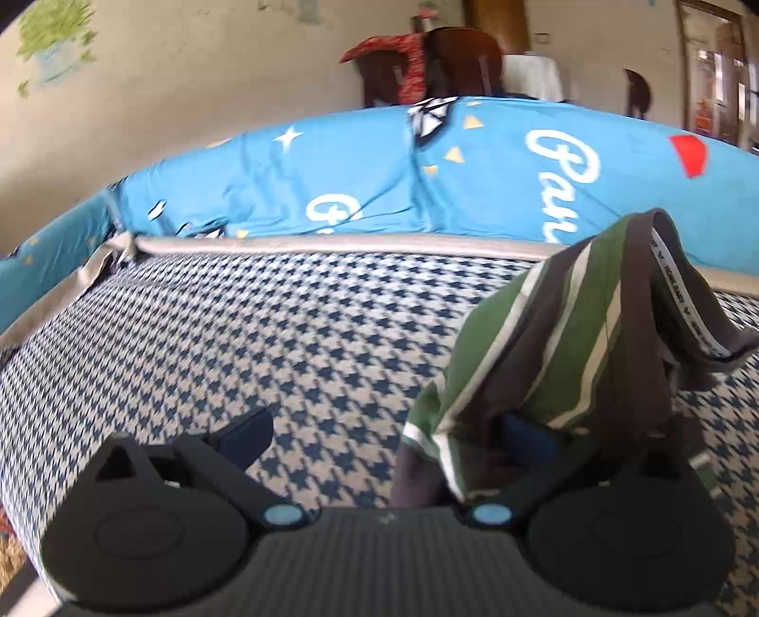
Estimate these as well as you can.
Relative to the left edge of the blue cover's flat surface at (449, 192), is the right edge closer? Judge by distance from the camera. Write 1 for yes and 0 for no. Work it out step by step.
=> Normal (right, down, forward): x=-0.37, y=0.29, z=-0.88
Result: 1
